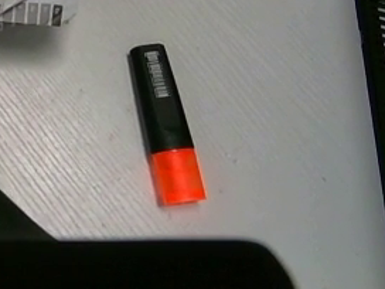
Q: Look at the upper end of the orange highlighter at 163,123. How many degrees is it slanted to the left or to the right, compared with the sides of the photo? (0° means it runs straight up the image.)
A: 13° to the left
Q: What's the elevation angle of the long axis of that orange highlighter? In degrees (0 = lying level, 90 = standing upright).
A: 2°
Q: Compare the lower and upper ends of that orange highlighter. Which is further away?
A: The upper end
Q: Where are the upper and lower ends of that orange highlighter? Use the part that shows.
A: 144,45 and 182,203
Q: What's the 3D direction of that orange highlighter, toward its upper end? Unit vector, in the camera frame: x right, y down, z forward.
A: (-0.21, -0.96, 0.17)
